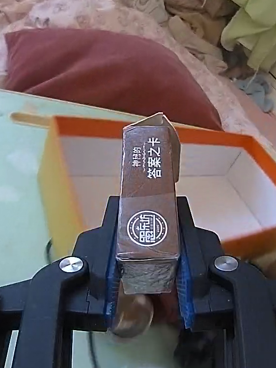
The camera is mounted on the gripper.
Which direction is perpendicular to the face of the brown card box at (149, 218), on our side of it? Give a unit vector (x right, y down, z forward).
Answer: [-0.03, -0.69, -0.73]
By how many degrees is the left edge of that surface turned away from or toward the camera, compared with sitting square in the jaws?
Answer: away by 2°
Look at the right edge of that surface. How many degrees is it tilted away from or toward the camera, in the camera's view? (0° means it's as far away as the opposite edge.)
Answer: toward by 1°
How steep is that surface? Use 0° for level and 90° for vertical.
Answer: 24°
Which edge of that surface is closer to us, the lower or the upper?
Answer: lower
